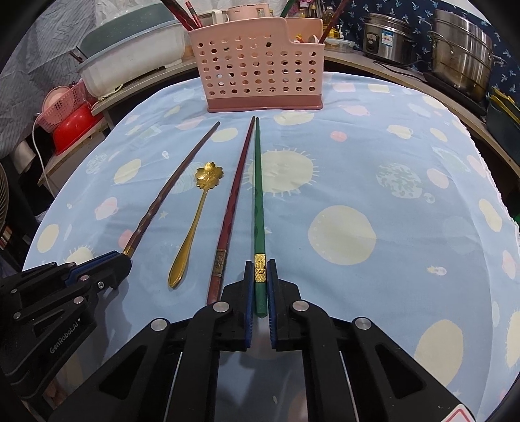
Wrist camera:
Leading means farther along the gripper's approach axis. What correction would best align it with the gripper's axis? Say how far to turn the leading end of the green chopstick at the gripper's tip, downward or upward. Turn it 37° downward
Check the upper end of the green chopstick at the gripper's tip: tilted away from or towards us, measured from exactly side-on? Away from us
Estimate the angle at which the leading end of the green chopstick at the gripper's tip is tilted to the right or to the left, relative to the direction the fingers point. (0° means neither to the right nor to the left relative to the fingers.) 2° to the left
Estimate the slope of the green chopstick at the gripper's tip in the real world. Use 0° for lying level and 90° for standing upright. 3°
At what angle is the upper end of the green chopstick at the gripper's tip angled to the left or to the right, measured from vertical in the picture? 1° to the left
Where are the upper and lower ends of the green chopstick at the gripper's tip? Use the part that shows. (257, 117) and (261, 317)
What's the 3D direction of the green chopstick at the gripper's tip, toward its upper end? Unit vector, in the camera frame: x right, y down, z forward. x=-0.02, y=-0.76, z=0.65
